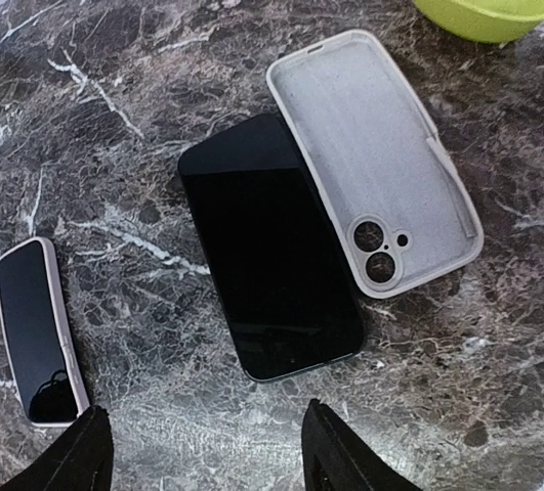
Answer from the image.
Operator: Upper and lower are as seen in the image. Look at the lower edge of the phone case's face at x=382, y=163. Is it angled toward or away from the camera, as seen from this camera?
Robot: toward
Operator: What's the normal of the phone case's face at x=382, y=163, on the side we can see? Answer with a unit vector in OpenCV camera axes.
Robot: x=-0.20, y=-0.08, z=-0.98
